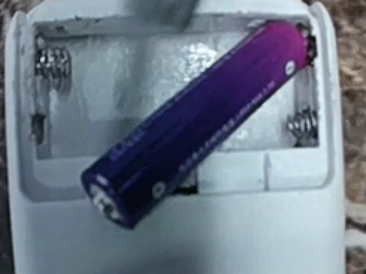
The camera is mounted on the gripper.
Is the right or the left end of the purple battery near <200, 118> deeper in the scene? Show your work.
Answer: Ends: left <99, 209>; right <303, 29>
Axis, right to left (right, down, forward): [-0.69, 0.61, -0.40]
Result: Right
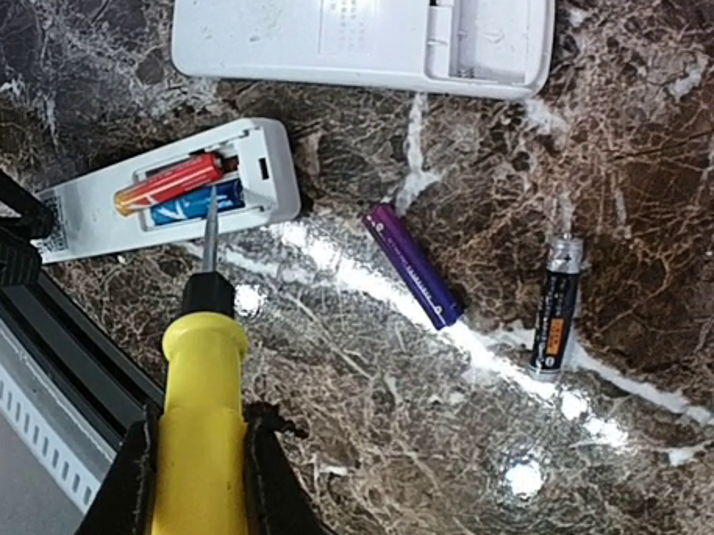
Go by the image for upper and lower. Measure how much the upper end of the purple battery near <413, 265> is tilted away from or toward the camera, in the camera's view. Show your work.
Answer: Ends: upper <372, 209>; lower <453, 323>
Axis, lower to upper (right, down, forward): [-0.58, -0.81, 0.09]
Result: Away by 2°
